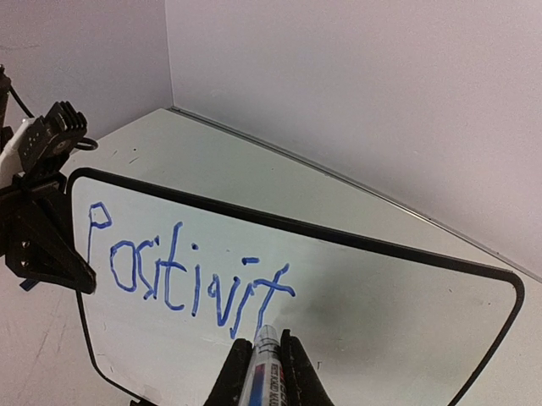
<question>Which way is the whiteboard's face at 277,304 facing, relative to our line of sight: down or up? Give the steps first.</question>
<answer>Normal (right, down, forward): [-0.20, 0.22, -0.95]
Result: down</answer>
